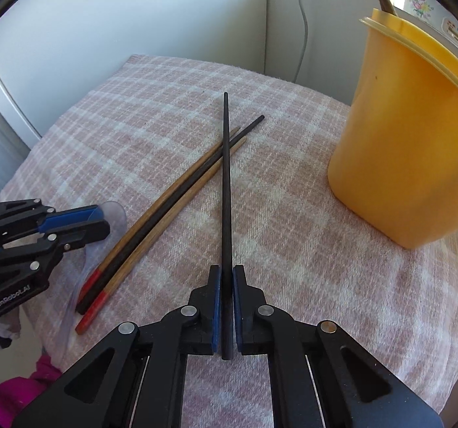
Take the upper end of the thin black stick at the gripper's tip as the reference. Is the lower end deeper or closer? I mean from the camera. Closer.
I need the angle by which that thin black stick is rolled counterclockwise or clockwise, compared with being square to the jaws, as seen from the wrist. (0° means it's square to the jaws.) Counterclockwise by 1°.
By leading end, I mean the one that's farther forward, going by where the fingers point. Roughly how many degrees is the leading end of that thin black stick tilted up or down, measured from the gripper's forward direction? Up by 51°.
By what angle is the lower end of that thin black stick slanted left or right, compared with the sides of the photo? 0°.
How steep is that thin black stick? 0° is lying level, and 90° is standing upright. 0°.
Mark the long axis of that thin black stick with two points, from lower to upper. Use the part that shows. (227, 360) and (225, 92)
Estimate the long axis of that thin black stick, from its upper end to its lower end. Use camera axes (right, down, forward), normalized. x=0.01, y=0.90, z=-0.43
